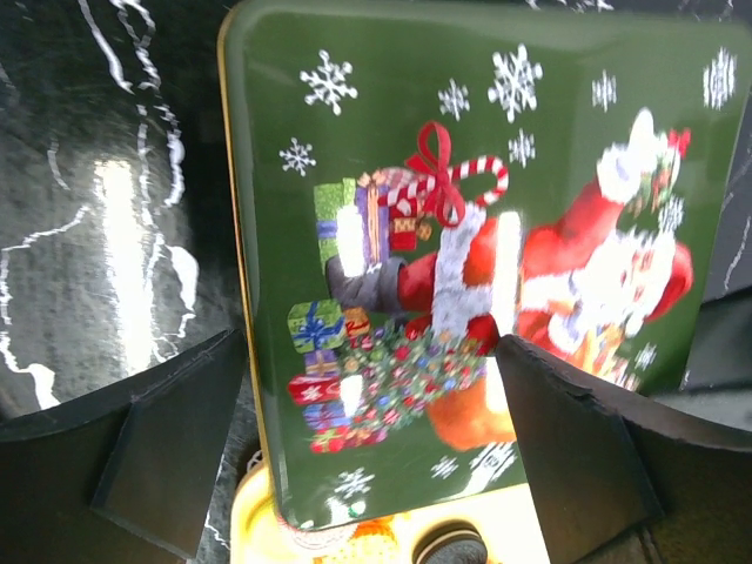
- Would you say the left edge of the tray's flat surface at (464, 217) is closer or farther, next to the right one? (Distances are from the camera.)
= closer
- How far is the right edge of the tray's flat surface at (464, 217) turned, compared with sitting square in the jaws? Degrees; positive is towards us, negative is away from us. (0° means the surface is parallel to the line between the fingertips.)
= -16
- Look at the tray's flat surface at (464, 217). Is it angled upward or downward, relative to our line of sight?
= down
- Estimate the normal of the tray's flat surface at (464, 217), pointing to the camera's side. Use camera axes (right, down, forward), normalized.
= [0.28, 0.30, -0.91]
